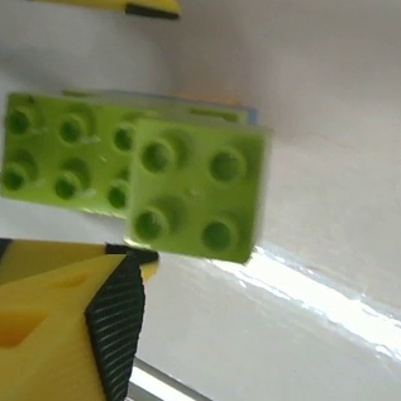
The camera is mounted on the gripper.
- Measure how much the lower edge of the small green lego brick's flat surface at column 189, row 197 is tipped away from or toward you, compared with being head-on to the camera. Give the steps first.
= Normal (right, down, forward): x=-0.23, y=0.27, z=-0.94
Result: Away from me by 16 degrees
